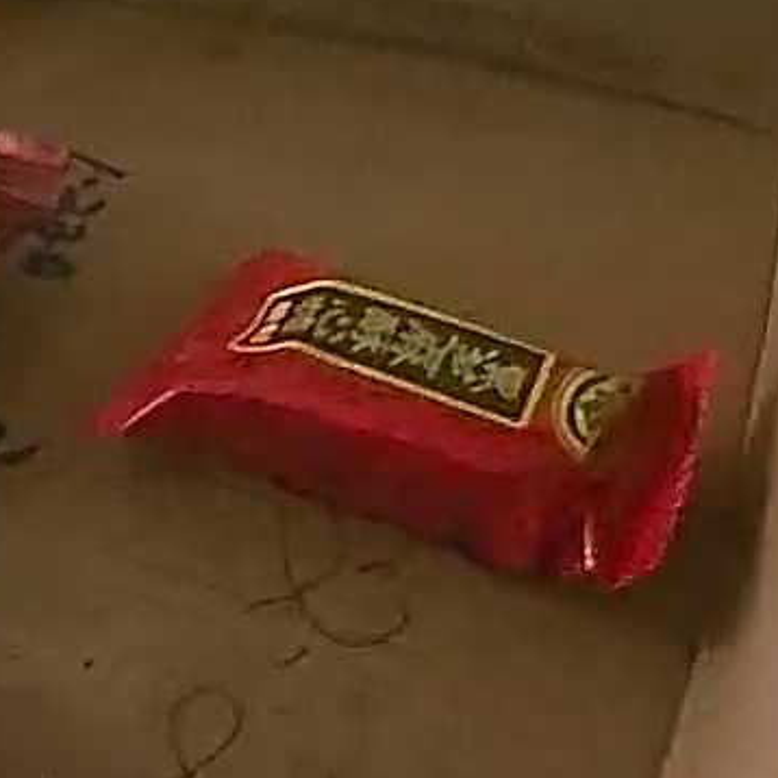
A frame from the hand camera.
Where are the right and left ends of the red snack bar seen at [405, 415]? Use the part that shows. [682, 513] and [123, 324]
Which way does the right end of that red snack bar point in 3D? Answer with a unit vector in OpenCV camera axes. [0.91, 0.29, -0.31]
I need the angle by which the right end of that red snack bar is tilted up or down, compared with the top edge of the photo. 19 deg down
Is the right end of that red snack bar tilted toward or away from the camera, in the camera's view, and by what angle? 18 deg toward the camera
